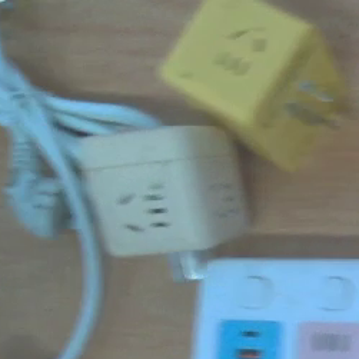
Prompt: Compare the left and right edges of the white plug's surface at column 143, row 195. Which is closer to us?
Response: Right.

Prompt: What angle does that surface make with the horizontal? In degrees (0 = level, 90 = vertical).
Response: 27 degrees.

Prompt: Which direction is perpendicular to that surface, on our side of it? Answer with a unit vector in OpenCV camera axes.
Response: x=-0.45, y=0.08, z=-0.89

